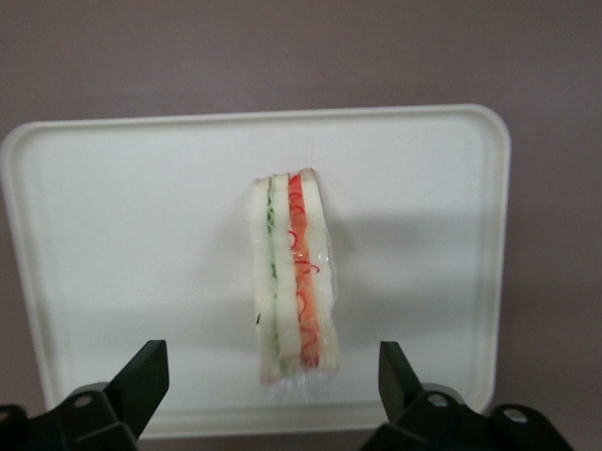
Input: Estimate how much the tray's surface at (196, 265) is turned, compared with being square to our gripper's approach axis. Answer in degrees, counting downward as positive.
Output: 1
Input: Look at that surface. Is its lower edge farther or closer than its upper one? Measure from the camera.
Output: Farther.
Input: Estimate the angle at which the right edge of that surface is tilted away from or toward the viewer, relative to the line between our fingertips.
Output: 0 degrees.
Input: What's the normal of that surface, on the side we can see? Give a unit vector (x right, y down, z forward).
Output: x=0.01, y=0.17, z=-0.99
